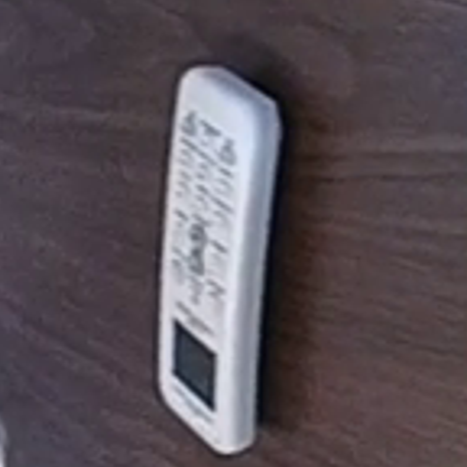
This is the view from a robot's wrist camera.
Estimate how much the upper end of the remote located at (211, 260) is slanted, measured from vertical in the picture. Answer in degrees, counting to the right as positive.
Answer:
4
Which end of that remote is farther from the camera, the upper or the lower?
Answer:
the lower end
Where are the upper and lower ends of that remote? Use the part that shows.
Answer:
(230, 71) and (206, 451)
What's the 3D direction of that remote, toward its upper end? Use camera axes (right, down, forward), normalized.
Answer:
[0.10, -0.91, -0.41]
